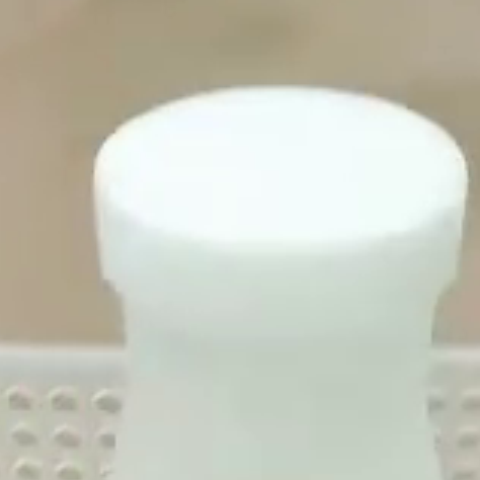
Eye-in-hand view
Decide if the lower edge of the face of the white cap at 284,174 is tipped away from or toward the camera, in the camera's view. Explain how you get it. Normal (right, down, forward): (0.00, -0.86, -0.51)
Result: Toward the camera.
